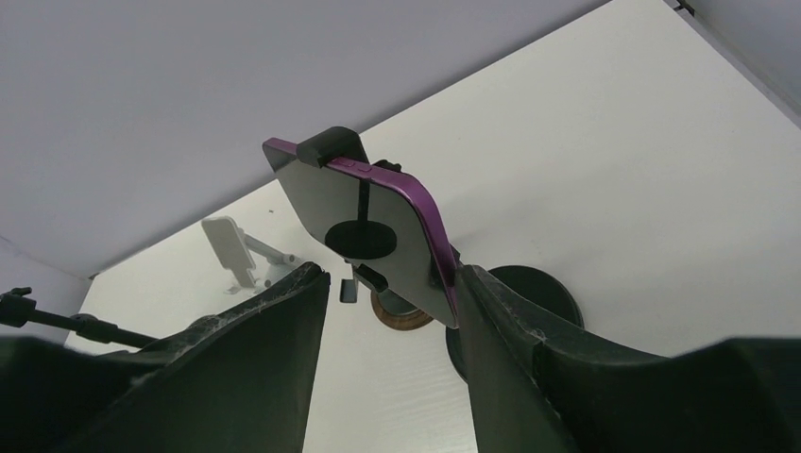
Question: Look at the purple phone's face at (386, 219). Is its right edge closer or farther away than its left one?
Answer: Closer.

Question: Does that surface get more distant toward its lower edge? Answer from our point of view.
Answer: Yes.

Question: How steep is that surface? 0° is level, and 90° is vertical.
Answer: 68°.

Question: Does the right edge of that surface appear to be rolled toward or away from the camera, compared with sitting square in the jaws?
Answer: Toward.

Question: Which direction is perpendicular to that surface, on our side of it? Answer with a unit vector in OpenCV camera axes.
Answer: [-0.72, 0.56, -0.42]

